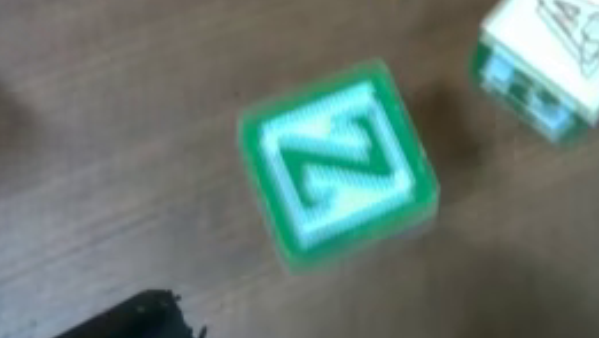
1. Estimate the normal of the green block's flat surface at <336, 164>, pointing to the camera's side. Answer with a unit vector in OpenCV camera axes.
x=-0.19, y=-0.21, z=-0.96
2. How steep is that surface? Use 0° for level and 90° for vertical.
4 degrees.
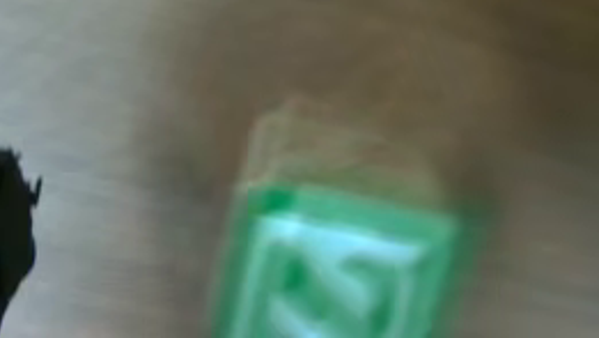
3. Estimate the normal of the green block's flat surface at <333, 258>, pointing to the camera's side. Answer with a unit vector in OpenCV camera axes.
x=-0.05, y=0.37, z=-0.93
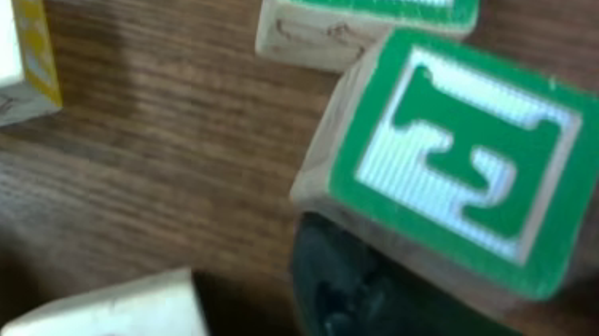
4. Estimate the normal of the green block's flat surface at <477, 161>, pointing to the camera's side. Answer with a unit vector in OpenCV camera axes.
x=0.13, y=-0.10, z=-0.99
